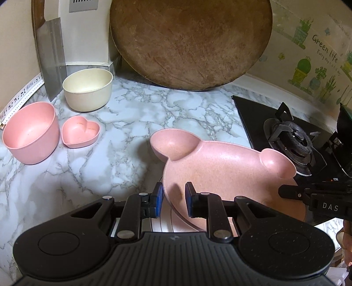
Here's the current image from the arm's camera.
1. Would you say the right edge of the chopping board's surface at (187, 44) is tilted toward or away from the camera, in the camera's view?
away
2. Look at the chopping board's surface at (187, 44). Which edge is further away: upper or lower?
lower
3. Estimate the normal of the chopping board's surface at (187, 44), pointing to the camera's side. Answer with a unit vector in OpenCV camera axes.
(0.09, 0.78, -0.62)
